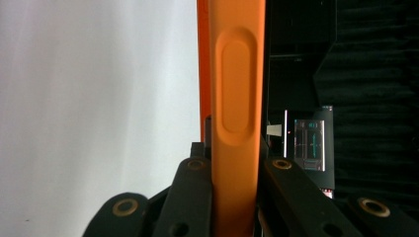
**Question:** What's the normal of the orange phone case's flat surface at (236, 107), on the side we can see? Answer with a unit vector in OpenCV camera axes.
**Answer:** (-0.04, 0.29, -0.96)

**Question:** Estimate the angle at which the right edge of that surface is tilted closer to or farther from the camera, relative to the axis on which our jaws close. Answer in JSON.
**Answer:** {"direction": "closer", "degrees": 3}

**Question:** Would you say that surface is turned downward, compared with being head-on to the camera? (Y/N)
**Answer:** Y

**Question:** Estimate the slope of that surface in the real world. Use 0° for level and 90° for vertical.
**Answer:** 77°

